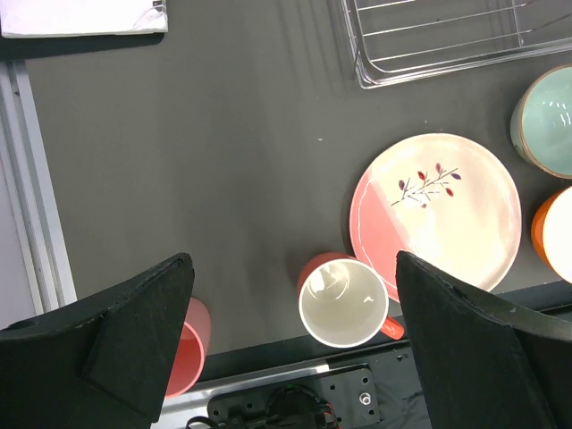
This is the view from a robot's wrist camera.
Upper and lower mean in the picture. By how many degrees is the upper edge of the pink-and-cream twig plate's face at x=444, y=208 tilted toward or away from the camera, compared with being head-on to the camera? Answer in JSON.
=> {"direction": "toward", "degrees": 1}
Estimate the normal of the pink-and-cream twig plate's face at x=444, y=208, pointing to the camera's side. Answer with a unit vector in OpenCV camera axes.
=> x=0.03, y=0.02, z=-1.00
